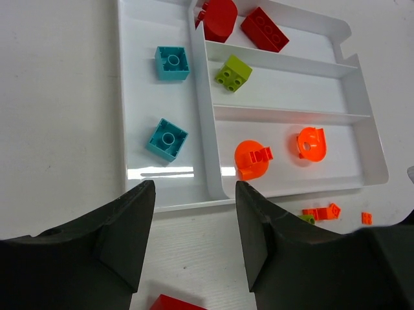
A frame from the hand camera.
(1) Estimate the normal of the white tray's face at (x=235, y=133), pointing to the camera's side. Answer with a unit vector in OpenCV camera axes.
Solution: (0.37, -0.23, -0.90)
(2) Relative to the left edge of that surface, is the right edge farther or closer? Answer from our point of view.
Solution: farther
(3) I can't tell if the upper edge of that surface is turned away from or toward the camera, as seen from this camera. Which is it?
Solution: away
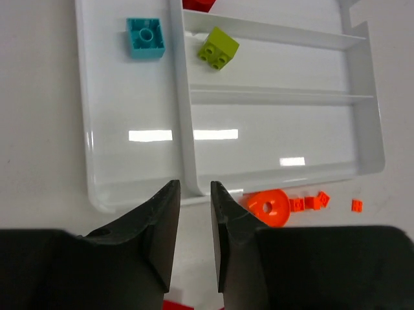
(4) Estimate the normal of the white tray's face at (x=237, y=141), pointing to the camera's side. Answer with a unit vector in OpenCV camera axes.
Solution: (0.35, -0.08, -0.93)
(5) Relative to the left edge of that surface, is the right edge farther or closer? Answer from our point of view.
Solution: farther
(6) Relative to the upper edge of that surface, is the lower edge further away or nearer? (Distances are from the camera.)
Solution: nearer
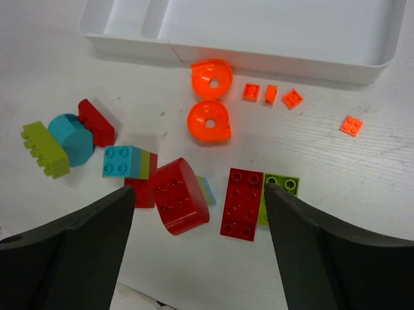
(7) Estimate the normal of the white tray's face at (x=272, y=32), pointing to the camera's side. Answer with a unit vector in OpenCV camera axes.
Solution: (-0.27, -0.15, -0.95)
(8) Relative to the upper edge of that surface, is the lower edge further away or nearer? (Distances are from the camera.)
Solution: nearer
